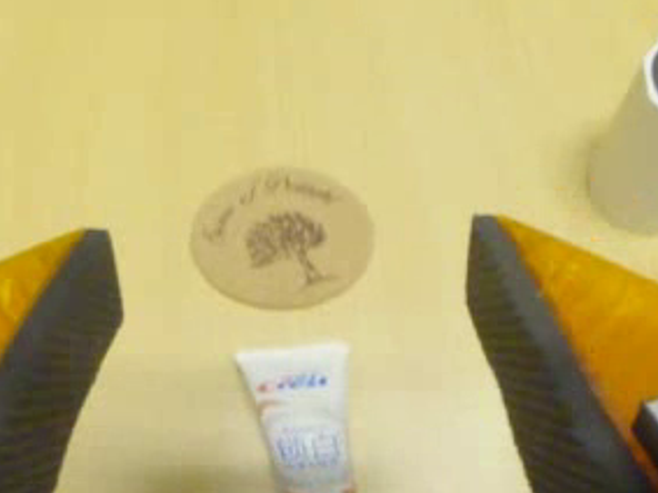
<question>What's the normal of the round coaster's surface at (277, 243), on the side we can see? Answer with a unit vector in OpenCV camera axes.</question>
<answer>(0.05, -0.37, -0.93)</answer>
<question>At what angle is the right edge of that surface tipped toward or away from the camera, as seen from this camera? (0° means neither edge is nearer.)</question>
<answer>0 degrees</answer>
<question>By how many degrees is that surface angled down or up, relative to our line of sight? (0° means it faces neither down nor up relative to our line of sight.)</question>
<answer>Up by 22 degrees</answer>
